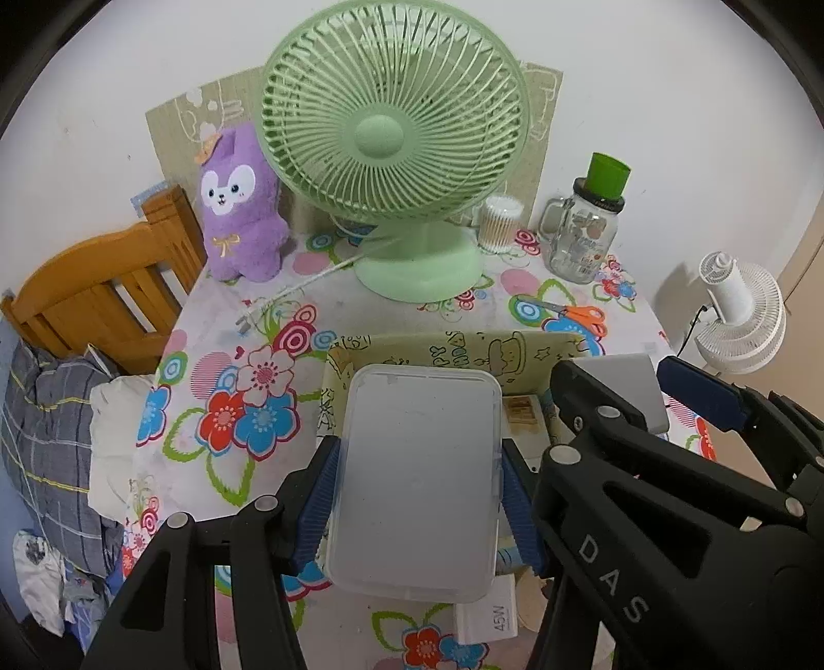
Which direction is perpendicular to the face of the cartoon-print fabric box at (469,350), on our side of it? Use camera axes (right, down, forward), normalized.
x=0.06, y=0.67, z=-0.74
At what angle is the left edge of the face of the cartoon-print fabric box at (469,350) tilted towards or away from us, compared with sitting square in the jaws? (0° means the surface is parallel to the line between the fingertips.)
towards by 4°
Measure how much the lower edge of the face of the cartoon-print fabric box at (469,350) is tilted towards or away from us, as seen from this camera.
away by 46°
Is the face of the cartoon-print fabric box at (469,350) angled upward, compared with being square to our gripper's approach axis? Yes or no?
no
